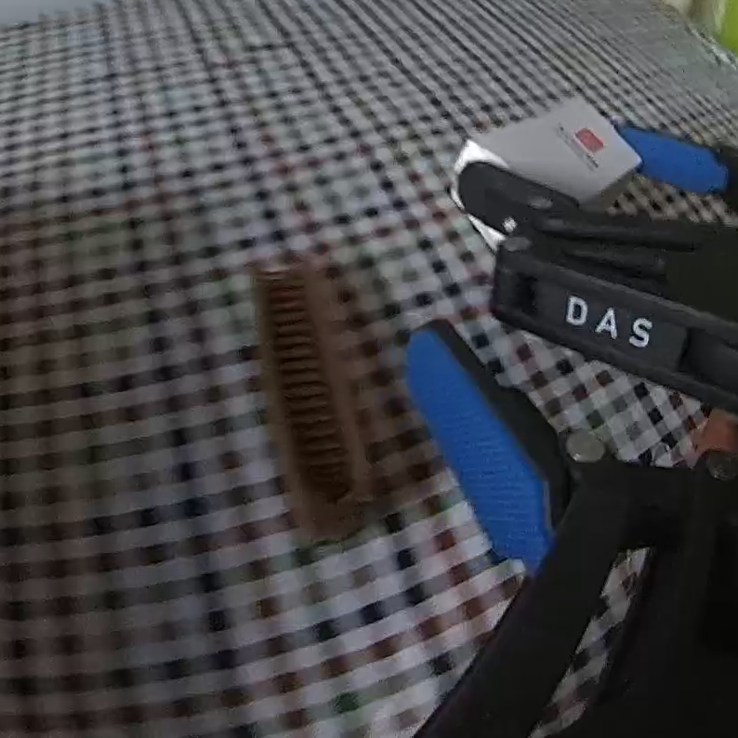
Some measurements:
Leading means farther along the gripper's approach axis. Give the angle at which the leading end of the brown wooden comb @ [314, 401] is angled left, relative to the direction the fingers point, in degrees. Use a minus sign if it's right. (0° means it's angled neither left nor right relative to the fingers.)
3
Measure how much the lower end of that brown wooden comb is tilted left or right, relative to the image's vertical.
right by 11°
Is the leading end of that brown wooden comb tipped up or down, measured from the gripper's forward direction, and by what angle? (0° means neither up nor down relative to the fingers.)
up by 29°
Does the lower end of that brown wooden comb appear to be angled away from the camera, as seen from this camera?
nope
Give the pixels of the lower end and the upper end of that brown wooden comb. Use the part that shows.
[339, 541] and [285, 260]
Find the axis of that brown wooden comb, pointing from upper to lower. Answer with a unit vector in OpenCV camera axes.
[0.25, 0.90, -0.37]
